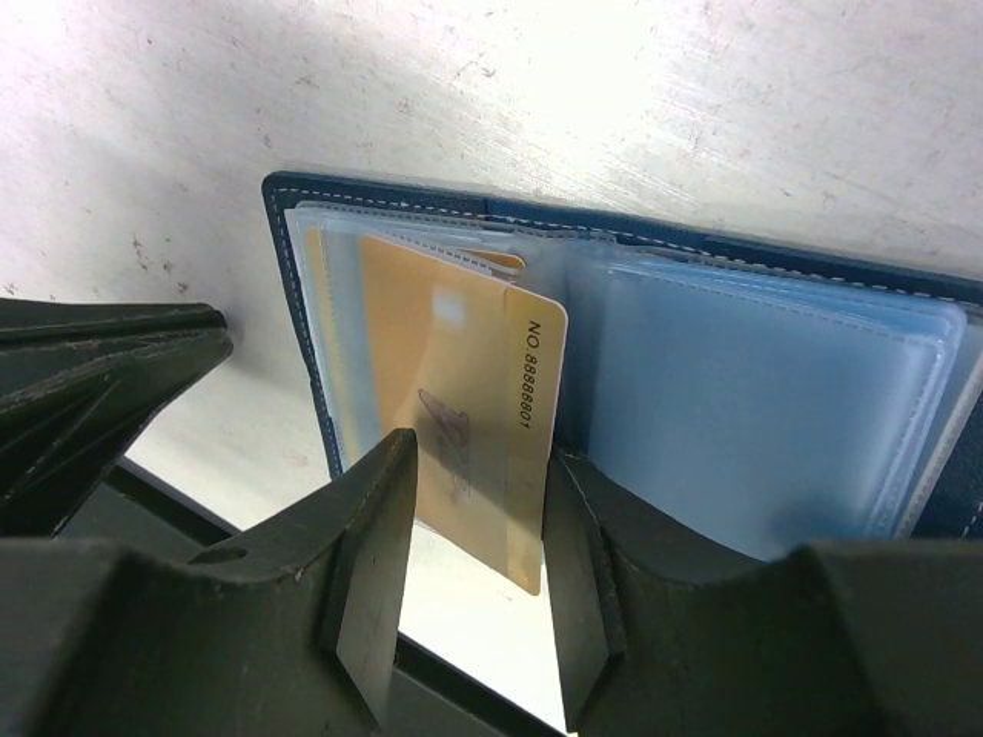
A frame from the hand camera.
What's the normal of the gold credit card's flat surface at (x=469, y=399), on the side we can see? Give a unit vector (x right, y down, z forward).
x=-0.61, y=0.44, z=-0.66
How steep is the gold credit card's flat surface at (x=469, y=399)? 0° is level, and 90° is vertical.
13 degrees
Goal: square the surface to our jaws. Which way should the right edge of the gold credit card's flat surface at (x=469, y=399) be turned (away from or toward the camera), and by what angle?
turn it away from the camera by 38 degrees
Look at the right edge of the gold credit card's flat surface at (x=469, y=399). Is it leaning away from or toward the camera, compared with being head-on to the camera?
toward the camera
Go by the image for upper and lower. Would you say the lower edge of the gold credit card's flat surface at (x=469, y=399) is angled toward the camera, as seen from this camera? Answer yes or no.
no
